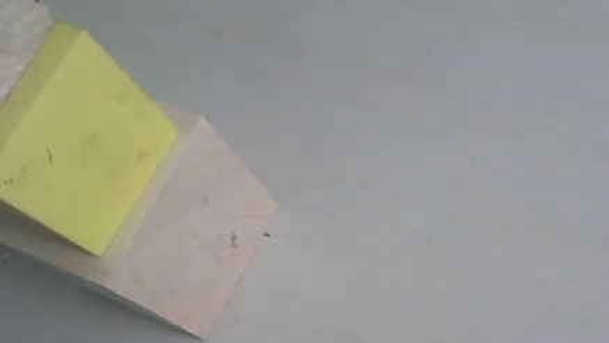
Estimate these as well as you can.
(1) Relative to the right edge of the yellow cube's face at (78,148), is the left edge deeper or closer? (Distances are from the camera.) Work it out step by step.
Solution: Normal (right, down, forward): x=0.80, y=0.28, z=-0.53
Result: Closer
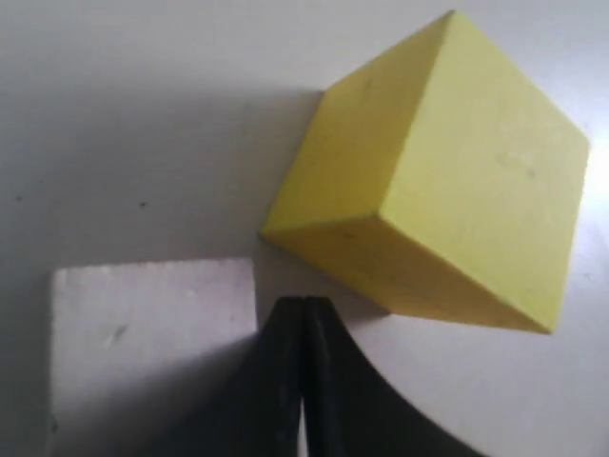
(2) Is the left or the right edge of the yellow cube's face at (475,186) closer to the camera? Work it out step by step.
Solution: Normal (right, down, forward): x=0.49, y=-0.09, z=-0.87
Result: Left
